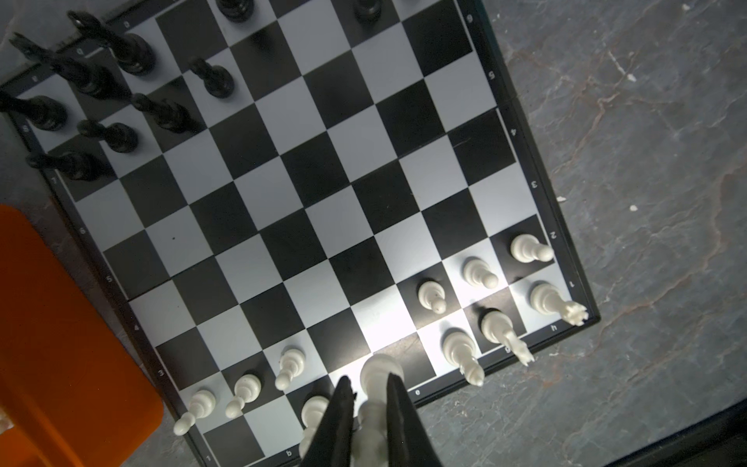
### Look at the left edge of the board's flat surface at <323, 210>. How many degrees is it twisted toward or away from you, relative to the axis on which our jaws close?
away by 1 degree

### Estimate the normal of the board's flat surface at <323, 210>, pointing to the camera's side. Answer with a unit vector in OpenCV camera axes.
(0.00, 0.09, -1.00)

